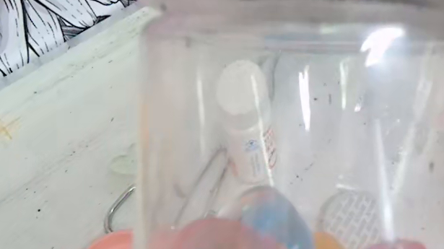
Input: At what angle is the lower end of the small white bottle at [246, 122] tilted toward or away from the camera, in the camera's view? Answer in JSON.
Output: {"direction": "toward", "degrees": 3}
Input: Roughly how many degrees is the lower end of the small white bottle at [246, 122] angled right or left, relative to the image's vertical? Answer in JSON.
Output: {"direction": "right", "degrees": 10}
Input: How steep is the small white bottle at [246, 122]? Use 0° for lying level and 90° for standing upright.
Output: 38°.
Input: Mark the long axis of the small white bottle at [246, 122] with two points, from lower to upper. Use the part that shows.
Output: [257, 185] and [235, 60]
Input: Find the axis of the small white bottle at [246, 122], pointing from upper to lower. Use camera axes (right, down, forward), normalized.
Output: x=0.18, y=0.98, z=-0.05
